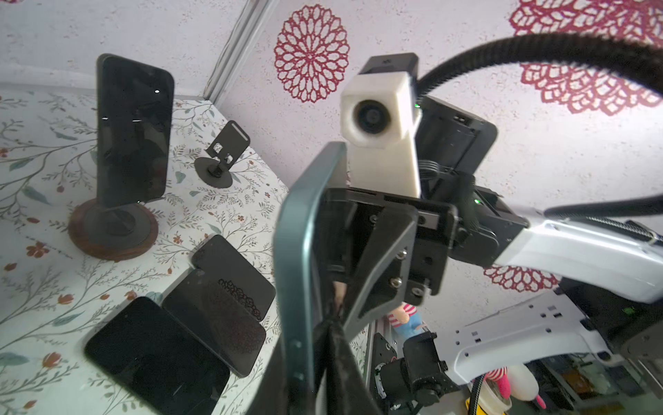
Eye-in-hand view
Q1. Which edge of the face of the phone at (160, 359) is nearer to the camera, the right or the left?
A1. The left edge.

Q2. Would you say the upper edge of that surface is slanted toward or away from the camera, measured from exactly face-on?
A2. Away from the camera.

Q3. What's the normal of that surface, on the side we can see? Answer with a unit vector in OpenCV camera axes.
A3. x=0.69, y=-0.59, z=-0.41

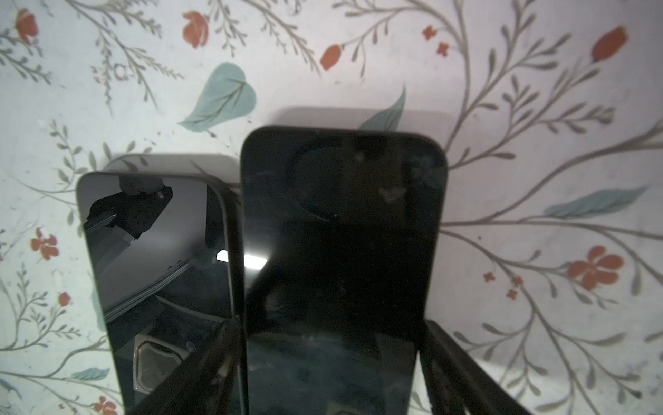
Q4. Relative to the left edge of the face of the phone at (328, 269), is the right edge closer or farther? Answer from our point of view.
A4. Closer.

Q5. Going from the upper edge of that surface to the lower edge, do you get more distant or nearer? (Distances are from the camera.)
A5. More distant.

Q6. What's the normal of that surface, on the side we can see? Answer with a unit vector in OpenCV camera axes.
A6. x=-0.14, y=0.25, z=-0.96

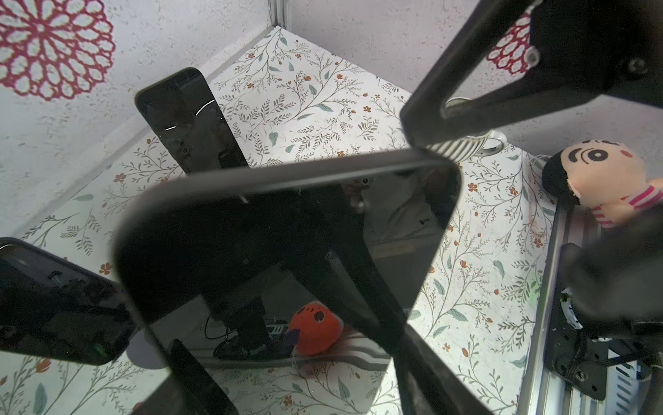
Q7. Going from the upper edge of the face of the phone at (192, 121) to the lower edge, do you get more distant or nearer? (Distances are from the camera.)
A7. More distant.

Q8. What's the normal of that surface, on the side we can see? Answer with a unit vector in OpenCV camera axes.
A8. x=0.69, y=0.42, z=-0.59

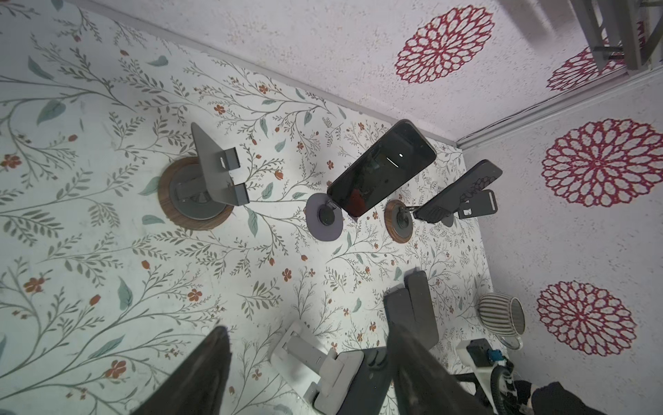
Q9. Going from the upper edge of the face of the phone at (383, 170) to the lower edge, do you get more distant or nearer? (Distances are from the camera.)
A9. More distant.

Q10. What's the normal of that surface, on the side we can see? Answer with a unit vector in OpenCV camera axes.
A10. x=-0.06, y=0.62, z=-0.78

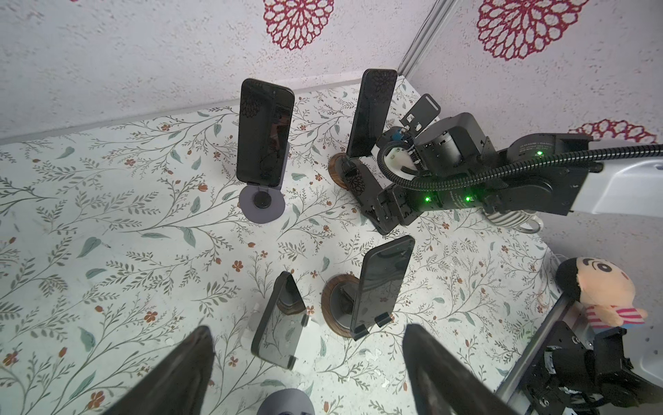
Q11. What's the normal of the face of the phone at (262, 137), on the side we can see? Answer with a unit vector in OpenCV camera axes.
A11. x=0.14, y=0.61, z=-0.78

